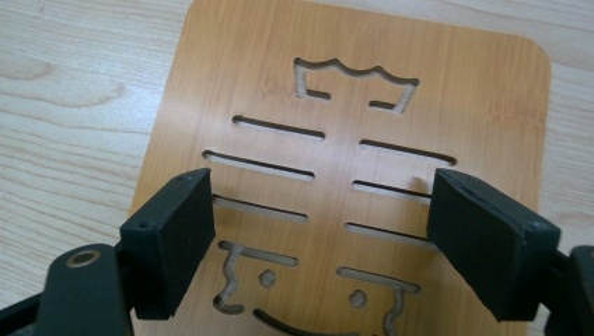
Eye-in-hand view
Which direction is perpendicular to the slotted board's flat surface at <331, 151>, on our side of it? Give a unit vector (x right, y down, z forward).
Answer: x=-0.05, y=-0.16, z=-0.99
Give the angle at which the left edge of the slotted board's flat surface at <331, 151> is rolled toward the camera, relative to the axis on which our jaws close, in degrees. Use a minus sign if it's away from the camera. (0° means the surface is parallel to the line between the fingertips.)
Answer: -3
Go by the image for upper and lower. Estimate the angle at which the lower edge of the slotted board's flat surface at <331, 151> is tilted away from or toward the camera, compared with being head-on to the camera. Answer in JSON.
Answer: {"direction": "toward", "degrees": 12}
